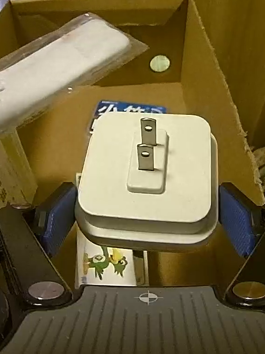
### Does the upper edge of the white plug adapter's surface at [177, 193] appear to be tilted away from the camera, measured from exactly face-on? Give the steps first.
Normal (right, down, forward): [-0.08, -0.48, -0.87]
Result: Yes

